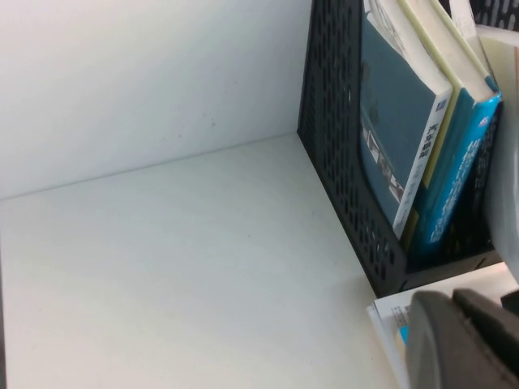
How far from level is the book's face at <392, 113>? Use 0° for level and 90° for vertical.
84 deg.
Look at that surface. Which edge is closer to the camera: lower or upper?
Upper.
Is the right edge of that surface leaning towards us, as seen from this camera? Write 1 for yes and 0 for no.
1
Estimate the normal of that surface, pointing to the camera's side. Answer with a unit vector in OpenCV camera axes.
[-0.94, 0.32, -0.12]
